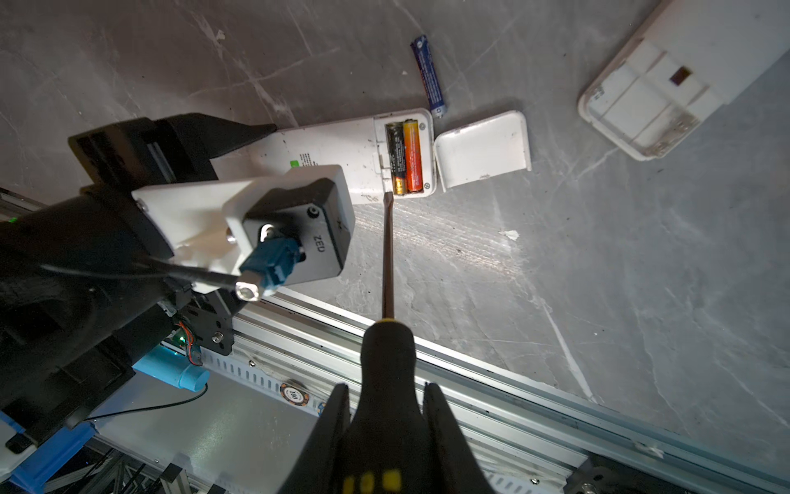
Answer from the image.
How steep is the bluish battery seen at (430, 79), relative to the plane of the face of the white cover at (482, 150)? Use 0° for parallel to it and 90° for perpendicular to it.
5 degrees
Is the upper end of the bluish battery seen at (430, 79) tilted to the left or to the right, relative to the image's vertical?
to the left
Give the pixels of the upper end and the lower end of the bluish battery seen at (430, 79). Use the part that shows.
(417, 37) and (441, 117)
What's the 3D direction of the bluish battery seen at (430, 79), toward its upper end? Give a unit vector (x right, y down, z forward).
x=-0.36, y=-0.85, z=-0.37
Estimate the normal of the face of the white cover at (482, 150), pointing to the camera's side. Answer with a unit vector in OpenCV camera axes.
x=-0.24, y=0.39, z=-0.89
